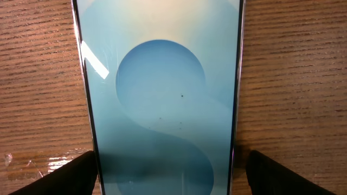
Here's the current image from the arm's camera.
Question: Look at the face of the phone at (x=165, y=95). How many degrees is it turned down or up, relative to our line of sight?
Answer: Down by 13 degrees.

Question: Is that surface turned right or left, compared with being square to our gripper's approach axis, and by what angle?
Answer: Right by 2 degrees.

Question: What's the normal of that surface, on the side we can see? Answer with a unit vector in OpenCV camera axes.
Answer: (0.02, 0.24, -0.97)

